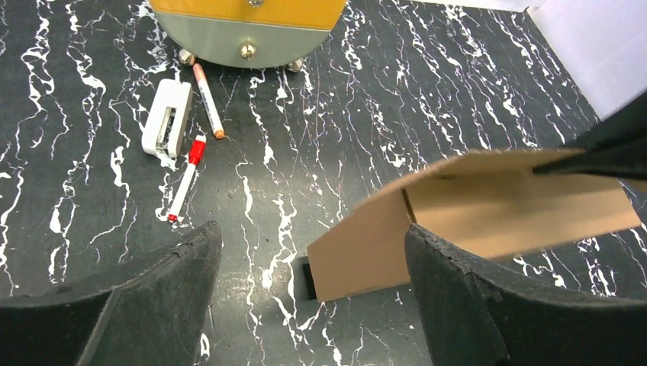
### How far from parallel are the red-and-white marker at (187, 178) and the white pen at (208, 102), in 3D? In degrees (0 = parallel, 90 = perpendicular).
32°

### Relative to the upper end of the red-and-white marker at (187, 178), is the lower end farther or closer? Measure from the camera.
Closer

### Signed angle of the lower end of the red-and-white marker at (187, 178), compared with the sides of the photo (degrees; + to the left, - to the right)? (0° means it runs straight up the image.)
20

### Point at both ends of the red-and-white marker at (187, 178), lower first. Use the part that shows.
(171, 221) and (203, 135)

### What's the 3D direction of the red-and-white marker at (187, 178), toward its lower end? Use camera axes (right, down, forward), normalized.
x=-0.16, y=0.89, z=-0.43

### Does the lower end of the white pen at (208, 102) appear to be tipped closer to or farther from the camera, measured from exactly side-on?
Closer

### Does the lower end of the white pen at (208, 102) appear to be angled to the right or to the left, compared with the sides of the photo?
Right

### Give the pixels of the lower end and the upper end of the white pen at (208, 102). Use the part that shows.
(220, 138) and (195, 62)

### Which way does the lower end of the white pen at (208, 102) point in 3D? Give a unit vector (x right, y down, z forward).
x=0.38, y=0.87, z=-0.33

